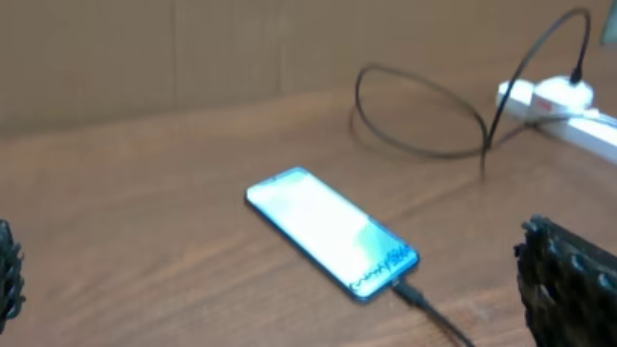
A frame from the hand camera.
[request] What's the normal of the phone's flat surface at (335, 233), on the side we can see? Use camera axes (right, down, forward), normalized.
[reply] x=0.05, y=-0.81, z=-0.58
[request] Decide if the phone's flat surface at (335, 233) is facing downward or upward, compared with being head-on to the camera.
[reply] Up
